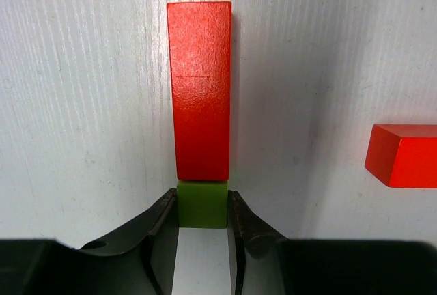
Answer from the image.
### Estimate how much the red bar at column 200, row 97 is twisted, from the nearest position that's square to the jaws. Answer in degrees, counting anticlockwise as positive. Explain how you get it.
Ends: upper column 200, row 2; lower column 200, row 180
Axis, lower to upper (right, down, forward): [0.02, -0.95, -0.32]
Fingers: [-0.01, -0.73, 0.69]
Result: -1

